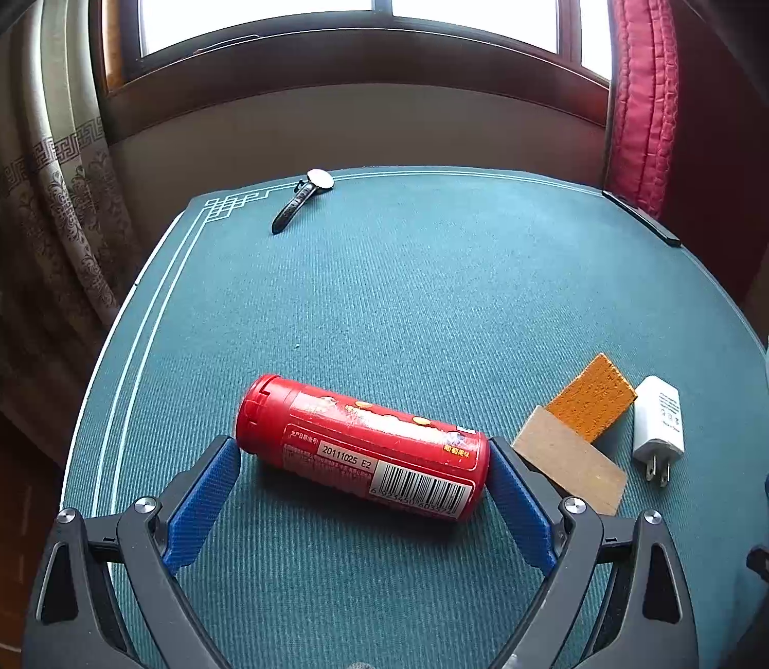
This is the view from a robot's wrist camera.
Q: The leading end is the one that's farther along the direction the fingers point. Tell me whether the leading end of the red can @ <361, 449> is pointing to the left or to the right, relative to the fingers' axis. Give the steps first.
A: Ends: left <241, 403>; right <484, 484>
Axis, right to left (right, down, forward): (-0.95, -0.26, 0.15)
Fingers: (-0.09, -0.22, 0.97)
Result: left
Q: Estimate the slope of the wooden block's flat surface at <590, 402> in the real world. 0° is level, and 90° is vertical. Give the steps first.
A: Normal (right, down, forward): (-0.61, -0.26, -0.75)
Up: (0.02, -0.69, -0.73)
Result: 45 degrees
